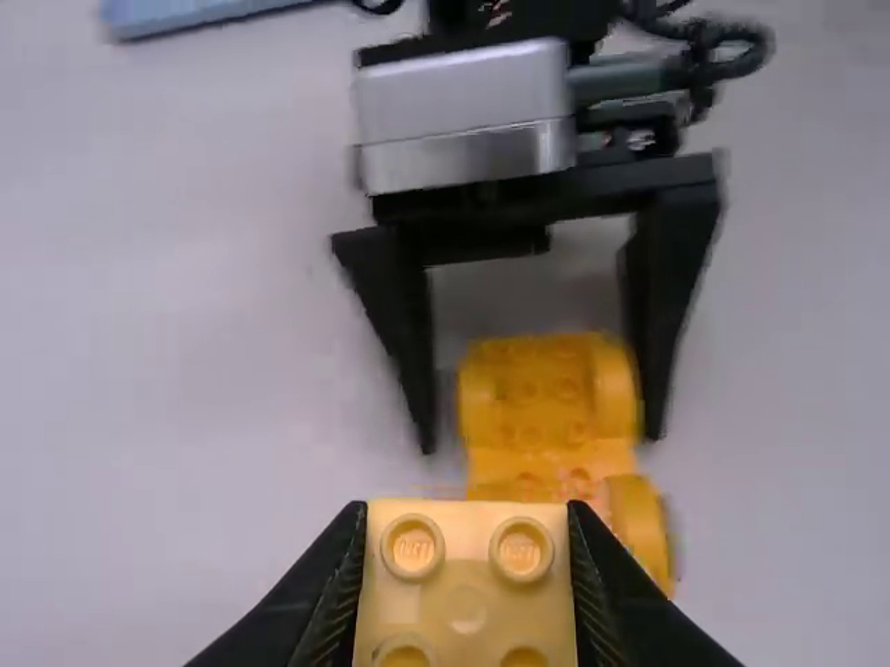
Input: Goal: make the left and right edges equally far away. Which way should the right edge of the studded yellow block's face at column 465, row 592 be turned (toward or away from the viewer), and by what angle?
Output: turn it away from the viewer by 2°
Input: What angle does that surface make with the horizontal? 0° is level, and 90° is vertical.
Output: 13°
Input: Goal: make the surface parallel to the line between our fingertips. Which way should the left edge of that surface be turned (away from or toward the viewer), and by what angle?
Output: turn it toward the viewer by 3°
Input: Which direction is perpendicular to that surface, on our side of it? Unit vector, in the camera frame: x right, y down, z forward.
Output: x=-0.08, y=-0.39, z=-0.92
